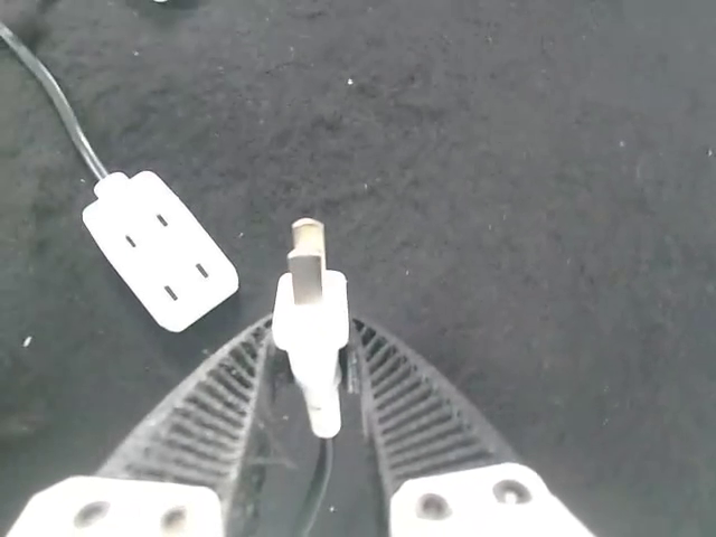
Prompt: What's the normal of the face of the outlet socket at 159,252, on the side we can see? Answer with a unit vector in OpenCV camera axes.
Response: (0.16, -0.20, -0.97)

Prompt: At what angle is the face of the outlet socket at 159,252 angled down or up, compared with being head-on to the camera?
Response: Up by 13°

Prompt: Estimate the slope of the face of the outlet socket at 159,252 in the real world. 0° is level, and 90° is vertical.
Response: 1°

